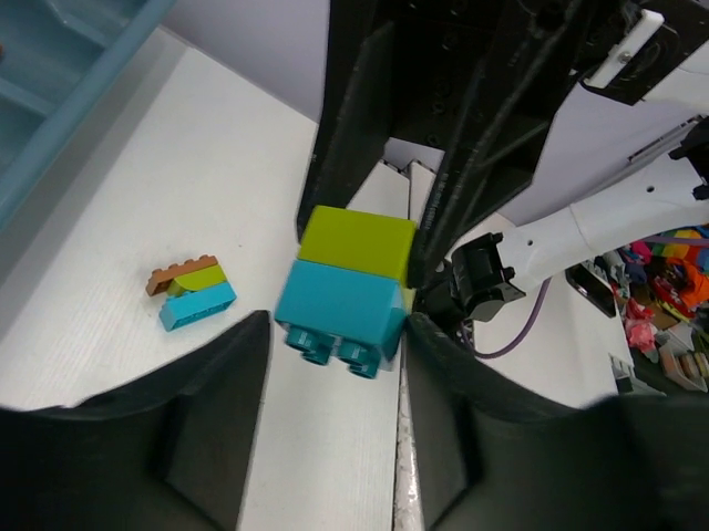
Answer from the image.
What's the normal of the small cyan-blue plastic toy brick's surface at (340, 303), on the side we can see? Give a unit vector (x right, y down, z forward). (-0.19, -0.39, -0.90)
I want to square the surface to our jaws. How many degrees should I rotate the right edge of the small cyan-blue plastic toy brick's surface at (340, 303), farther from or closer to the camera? Turn it 11° farther from the camera.
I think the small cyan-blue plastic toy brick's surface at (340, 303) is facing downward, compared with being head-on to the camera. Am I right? No.
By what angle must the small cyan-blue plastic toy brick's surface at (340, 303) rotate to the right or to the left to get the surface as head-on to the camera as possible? Turn it 13° right.
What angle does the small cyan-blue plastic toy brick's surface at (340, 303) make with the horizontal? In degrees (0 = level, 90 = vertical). 45°.
